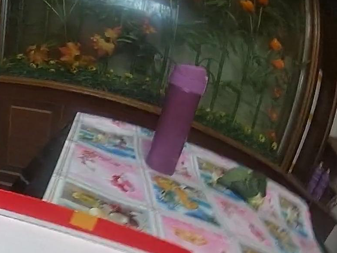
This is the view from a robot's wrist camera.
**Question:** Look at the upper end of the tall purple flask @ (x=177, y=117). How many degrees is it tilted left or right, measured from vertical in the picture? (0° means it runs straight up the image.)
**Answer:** 16° right

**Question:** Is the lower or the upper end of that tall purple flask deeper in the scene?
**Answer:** lower

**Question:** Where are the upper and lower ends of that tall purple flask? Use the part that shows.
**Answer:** (x=190, y=62) and (x=160, y=172)

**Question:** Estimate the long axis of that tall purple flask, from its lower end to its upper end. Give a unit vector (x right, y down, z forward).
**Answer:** x=0.32, y=-0.93, z=-0.19

